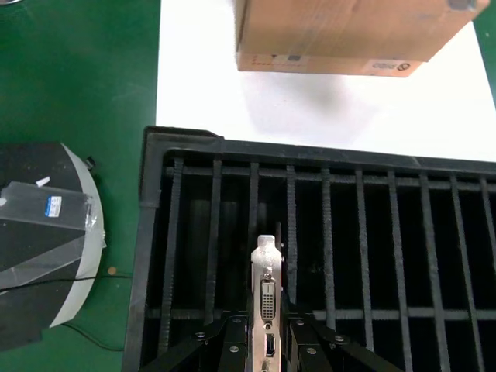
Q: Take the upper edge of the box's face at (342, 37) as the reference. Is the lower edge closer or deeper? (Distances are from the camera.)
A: Deeper.
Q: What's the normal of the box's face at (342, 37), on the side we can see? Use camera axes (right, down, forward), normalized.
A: (0.05, 0.97, -0.23)
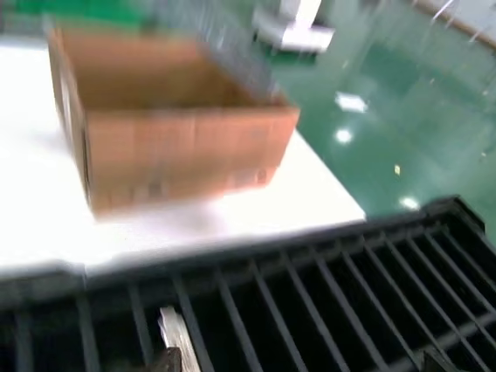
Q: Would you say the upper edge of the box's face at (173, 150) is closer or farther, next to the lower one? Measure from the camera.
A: Closer.
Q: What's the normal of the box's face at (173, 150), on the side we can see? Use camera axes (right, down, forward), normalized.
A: (0.44, 0.68, -0.59)
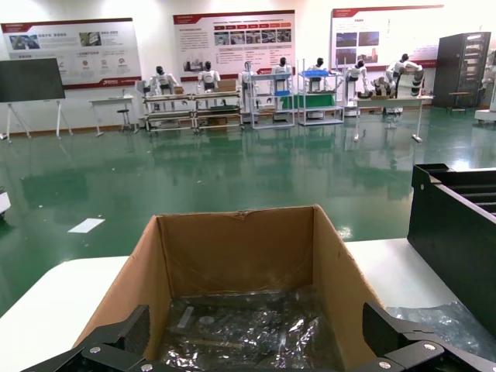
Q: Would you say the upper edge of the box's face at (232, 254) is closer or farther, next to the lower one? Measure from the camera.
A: Closer.
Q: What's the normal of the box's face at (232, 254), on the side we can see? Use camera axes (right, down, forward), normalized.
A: (0.01, 0.31, -0.95)
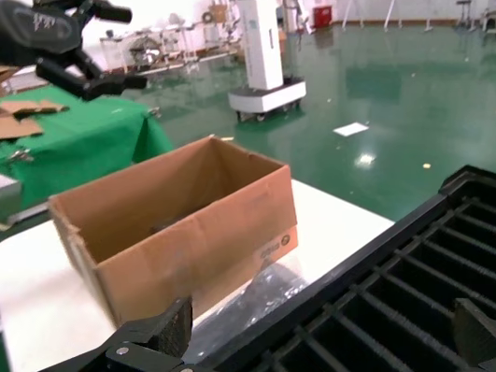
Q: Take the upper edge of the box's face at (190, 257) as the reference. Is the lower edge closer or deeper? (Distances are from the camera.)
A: Deeper.
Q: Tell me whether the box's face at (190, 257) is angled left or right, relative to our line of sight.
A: Right.
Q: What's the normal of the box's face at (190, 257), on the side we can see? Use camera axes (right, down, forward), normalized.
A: (0.59, 0.31, -0.74)
